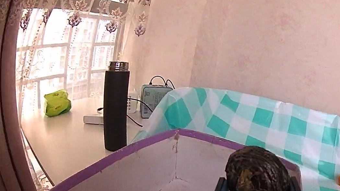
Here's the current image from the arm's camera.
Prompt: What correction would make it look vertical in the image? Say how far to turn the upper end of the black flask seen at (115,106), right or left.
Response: Turn it left by 3°.

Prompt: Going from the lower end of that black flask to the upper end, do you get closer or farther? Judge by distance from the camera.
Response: Closer.

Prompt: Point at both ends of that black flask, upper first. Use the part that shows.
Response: (119,61) and (115,151)

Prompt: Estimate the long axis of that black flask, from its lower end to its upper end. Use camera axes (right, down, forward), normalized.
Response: [0.12, -0.98, -0.16]

